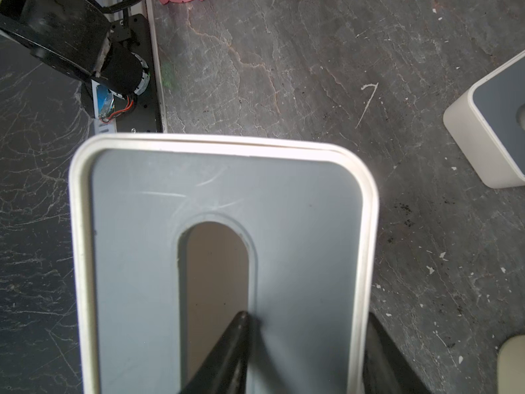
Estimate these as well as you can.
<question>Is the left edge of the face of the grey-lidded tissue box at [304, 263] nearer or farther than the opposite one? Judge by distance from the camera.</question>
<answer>Farther.</answer>
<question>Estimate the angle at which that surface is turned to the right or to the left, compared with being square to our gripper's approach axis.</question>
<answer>7 degrees to the left.</answer>
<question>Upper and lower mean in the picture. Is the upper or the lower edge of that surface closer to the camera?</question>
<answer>The upper edge.</answer>
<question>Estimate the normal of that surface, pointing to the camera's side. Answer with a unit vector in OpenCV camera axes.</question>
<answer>(-0.31, 0.11, -0.94)</answer>
